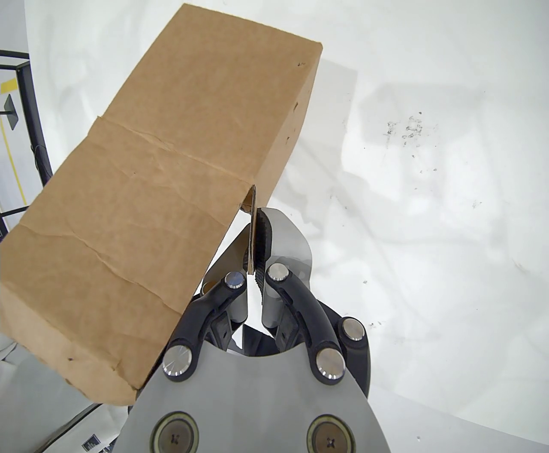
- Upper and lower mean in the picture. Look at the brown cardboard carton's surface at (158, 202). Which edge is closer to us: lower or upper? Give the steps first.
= Normal (right, down, forward): x=0.08, y=-0.15, z=-0.99
Result: Lower.
